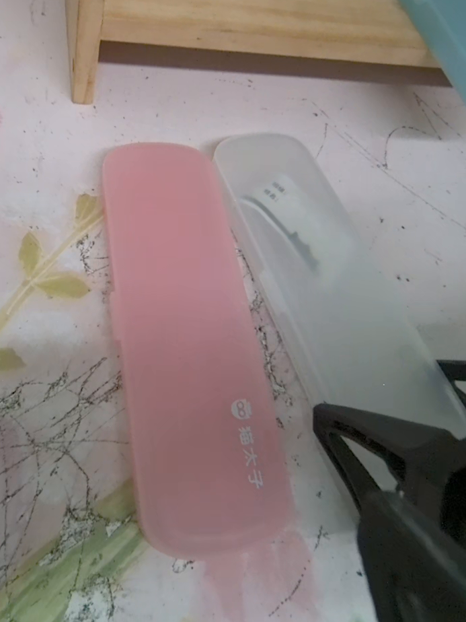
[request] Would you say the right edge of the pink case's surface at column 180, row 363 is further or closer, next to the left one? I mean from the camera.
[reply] further
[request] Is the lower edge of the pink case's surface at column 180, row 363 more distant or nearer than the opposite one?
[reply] nearer
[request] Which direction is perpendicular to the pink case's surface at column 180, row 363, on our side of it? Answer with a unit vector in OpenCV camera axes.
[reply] (0.36, -0.37, -0.86)
